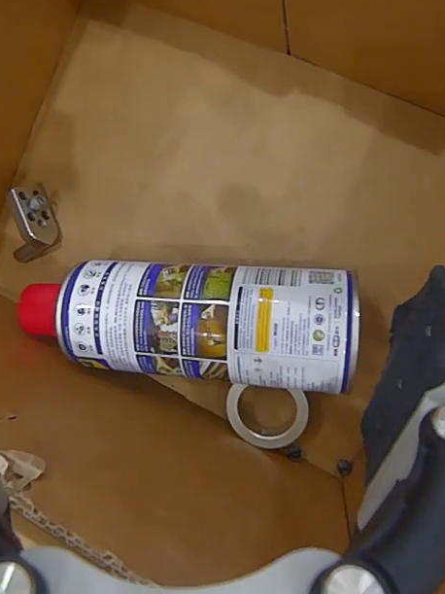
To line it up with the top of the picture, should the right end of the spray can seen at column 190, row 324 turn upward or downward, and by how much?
Turn it 5 degrees upward
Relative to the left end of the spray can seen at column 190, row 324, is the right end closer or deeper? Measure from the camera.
Closer
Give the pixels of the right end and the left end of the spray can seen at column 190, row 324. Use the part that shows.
column 358, row 339 and column 18, row 308
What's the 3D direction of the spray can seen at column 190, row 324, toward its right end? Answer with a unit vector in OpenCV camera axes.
x=0.98, y=0.07, z=-0.20
